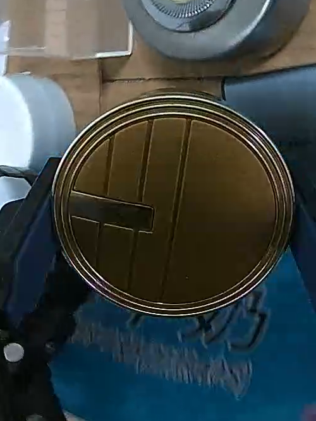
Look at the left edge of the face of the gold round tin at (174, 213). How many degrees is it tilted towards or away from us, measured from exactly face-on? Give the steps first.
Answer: Normal (right, down, forward): [-0.11, 0.18, -0.98]
Result: Away by 4°.
